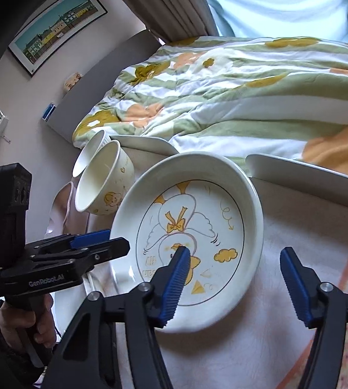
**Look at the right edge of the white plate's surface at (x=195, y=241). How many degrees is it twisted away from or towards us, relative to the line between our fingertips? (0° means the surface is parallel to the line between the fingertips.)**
18° towards us

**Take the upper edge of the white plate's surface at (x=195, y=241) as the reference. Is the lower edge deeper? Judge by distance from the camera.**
no

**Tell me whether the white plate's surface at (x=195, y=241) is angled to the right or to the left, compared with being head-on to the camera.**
to the left

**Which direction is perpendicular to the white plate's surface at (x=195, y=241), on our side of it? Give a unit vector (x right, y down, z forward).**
[-0.56, -0.41, -0.72]

